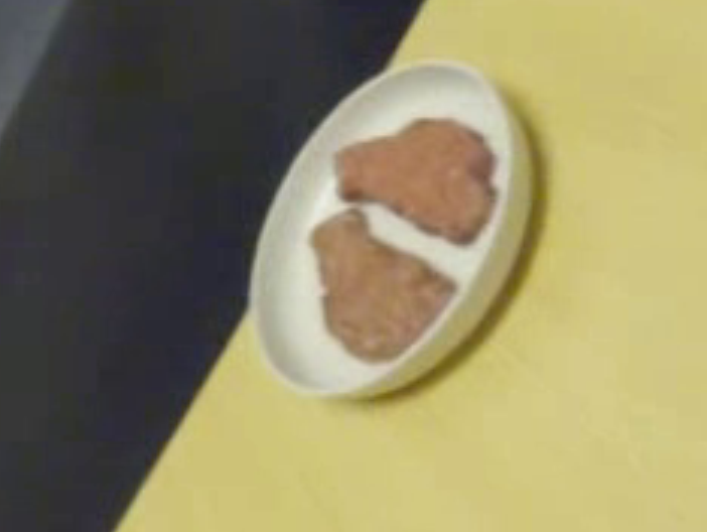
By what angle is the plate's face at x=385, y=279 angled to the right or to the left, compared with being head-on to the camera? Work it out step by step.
Normal (right, down, forward): x=-0.75, y=-0.31, z=-0.58
Result: 50 deg to the left
